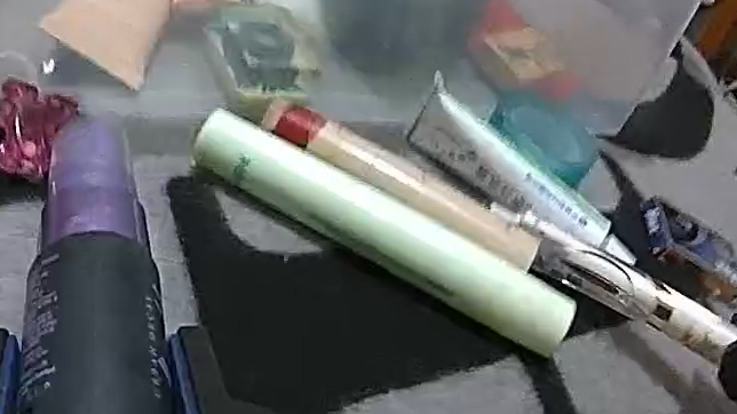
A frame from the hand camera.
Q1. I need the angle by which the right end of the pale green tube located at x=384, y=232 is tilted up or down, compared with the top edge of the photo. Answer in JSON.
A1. {"direction": "down", "degrees": 29}

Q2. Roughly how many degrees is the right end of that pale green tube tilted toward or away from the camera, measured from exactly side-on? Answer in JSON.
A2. {"direction": "away", "degrees": 3}

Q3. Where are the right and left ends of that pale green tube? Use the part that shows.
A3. x=564, y=336 and x=199, y=130

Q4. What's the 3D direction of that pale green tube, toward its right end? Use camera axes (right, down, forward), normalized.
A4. [0.88, 0.48, 0.00]

